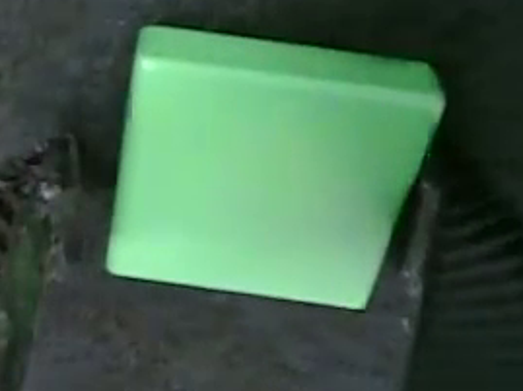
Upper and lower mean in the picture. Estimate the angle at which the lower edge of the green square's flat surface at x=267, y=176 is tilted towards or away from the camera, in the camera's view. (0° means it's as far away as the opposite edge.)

39° away.

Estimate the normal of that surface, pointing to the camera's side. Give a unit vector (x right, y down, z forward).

x=0.03, y=0.65, z=-0.76

